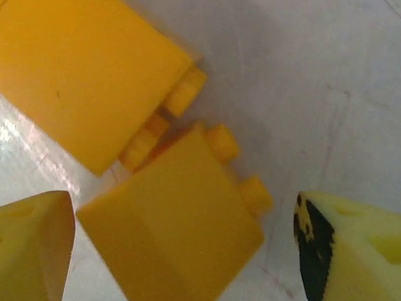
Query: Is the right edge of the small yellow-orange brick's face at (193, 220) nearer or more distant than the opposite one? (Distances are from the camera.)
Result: More distant.
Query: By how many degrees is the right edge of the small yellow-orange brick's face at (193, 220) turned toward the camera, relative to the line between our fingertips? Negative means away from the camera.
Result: -32
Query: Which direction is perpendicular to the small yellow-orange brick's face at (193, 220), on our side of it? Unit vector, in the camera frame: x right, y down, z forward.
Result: (0.57, -0.15, -0.81)
